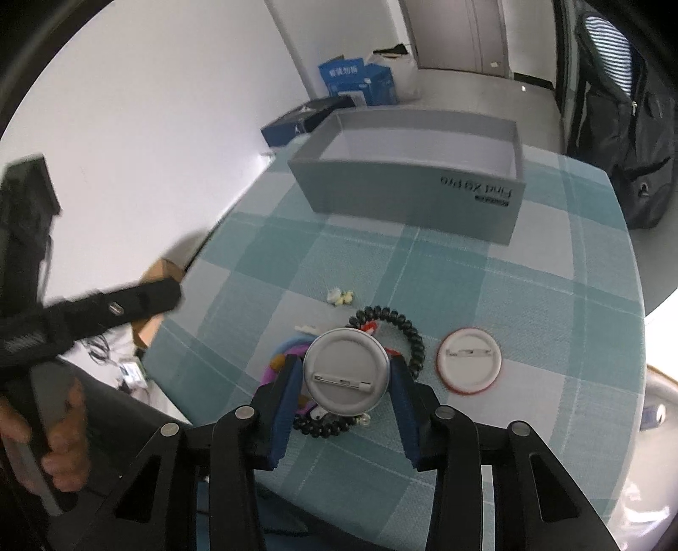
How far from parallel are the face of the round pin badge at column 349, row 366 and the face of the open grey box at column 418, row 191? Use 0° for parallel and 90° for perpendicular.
77 deg

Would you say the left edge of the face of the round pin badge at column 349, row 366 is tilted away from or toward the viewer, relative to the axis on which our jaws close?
away

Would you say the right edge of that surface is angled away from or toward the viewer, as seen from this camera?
toward

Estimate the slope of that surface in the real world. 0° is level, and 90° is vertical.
16 deg

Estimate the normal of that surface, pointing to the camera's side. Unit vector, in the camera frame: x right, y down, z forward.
(-0.27, -0.28, -0.92)

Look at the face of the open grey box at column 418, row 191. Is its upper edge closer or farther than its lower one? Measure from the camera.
closer

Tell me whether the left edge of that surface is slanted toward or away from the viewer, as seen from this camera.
away

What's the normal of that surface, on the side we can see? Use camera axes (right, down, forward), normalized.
(-0.41, 0.83, -0.37)

